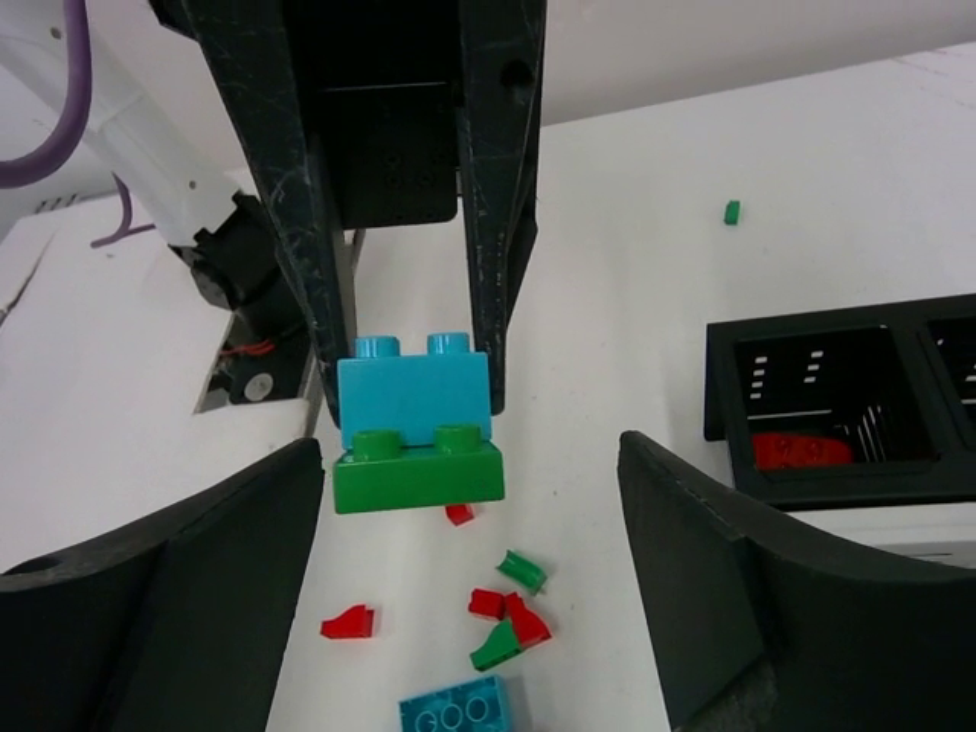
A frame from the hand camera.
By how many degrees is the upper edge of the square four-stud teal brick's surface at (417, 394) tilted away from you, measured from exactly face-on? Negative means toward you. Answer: 3
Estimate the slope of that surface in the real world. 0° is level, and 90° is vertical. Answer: 37°
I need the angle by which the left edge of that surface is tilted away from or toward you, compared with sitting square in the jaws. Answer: toward me by 7°
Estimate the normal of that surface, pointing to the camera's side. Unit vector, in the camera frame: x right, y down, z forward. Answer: [0.11, -0.10, -0.99]
